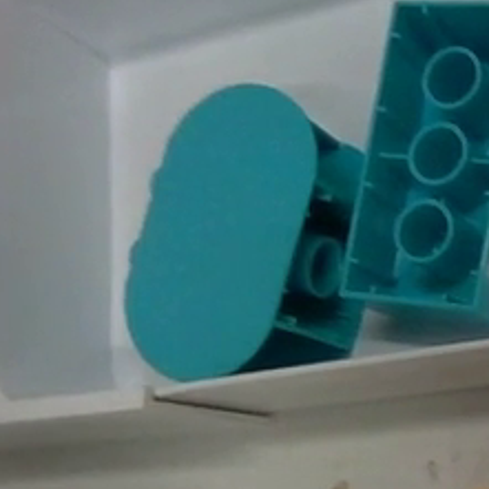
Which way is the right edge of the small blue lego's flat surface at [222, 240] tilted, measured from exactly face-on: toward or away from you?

toward me

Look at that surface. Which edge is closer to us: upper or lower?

the lower edge

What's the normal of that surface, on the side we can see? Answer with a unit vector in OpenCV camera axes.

(-0.59, -0.26, -0.76)

